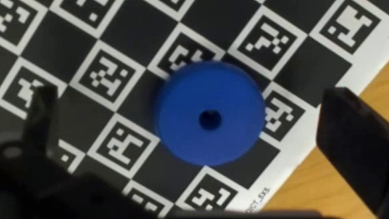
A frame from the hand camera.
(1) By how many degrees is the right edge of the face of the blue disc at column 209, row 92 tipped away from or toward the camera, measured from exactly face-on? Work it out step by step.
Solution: Normal (right, down, forward): [0.17, 0.42, -0.89]
Result: 13° away
